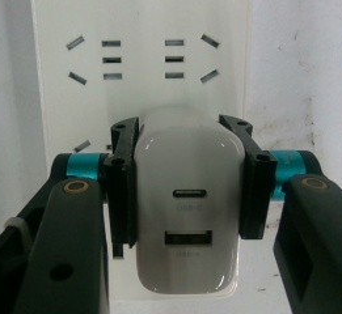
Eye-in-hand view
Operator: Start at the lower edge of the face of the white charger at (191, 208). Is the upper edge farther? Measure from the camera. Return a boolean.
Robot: false
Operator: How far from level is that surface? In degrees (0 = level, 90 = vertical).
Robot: 4°
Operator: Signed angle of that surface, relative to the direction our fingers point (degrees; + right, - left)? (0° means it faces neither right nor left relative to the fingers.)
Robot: 0
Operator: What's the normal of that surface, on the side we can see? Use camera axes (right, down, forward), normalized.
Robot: [0.06, 0.28, -0.96]
